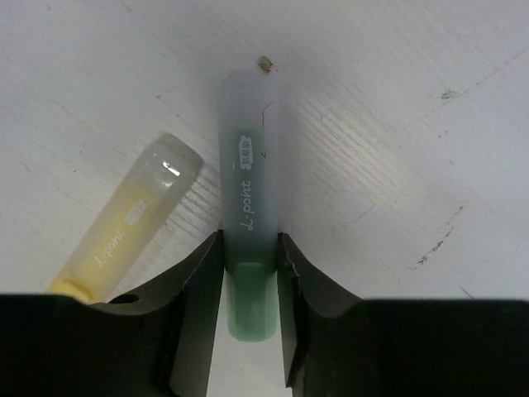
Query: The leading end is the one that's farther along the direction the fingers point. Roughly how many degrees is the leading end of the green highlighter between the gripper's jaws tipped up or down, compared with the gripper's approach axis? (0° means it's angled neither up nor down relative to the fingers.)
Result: Up by 55 degrees.
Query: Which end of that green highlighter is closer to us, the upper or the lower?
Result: Upper.
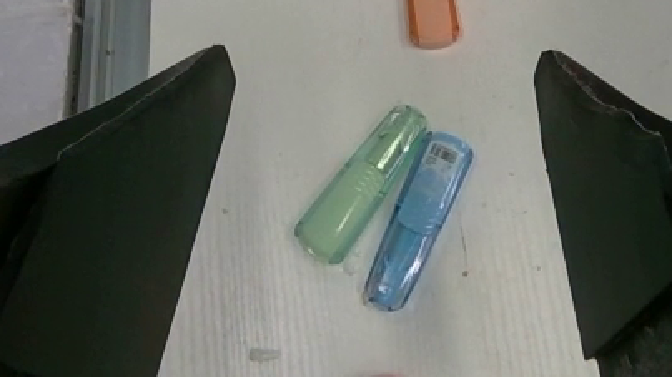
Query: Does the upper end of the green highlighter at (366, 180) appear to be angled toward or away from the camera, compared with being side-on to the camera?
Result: Away.
